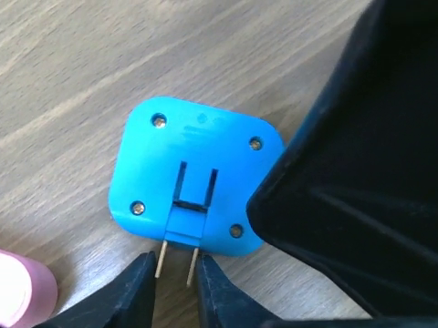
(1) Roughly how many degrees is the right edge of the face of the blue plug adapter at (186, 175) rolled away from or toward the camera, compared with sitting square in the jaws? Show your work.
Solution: Normal (right, down, forward): x=0.14, y=-0.20, z=-0.97
Line between the fingertips: x=1.00, y=0.00, z=0.08
Result: Away by 4°.
